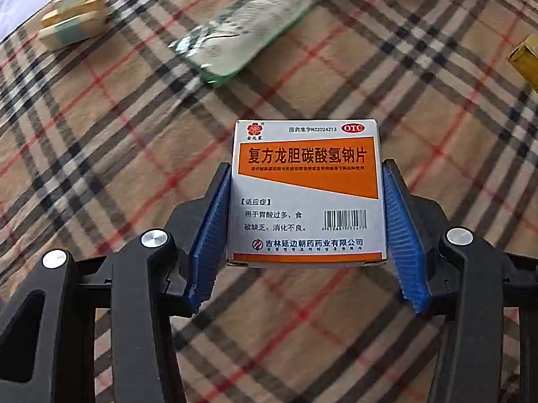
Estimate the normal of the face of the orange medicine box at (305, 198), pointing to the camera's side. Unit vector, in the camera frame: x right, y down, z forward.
(-0.11, -0.20, -0.97)
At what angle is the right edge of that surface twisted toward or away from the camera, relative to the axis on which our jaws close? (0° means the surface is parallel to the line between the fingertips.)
Toward the camera by 1 deg
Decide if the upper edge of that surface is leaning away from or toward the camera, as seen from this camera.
Away from the camera
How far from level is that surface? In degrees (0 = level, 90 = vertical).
2 deg
